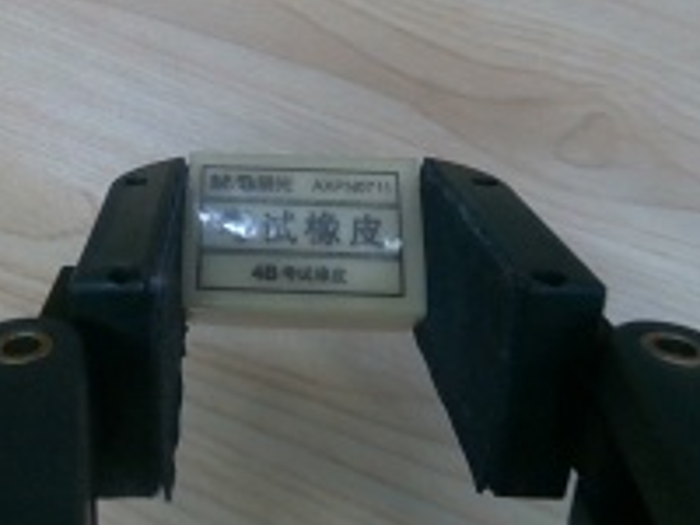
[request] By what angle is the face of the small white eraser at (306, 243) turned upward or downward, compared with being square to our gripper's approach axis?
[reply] 39 deg up
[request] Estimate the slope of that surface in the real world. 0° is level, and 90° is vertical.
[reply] 3 deg
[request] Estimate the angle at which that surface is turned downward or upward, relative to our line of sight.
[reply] 17 deg up
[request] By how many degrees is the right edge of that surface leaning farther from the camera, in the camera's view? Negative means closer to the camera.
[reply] 5
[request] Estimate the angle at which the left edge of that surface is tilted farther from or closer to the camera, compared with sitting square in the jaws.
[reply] 2 deg farther
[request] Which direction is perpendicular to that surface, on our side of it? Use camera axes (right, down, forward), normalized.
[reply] (0.13, -0.27, -0.95)
